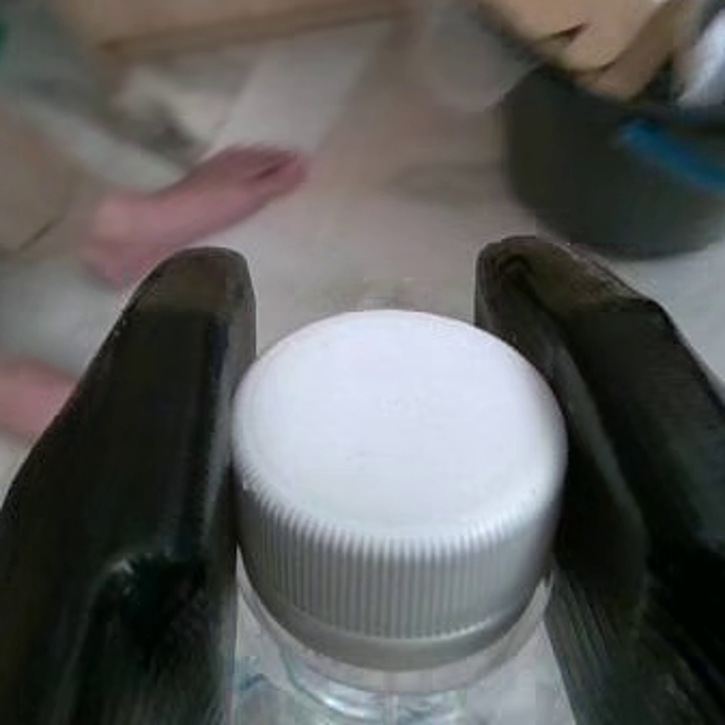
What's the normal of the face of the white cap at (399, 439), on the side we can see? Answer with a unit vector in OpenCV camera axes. (-0.05, -0.70, -0.71)
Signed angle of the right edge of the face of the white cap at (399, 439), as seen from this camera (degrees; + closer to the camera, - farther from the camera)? 2
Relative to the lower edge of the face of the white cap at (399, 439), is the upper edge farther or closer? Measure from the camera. farther
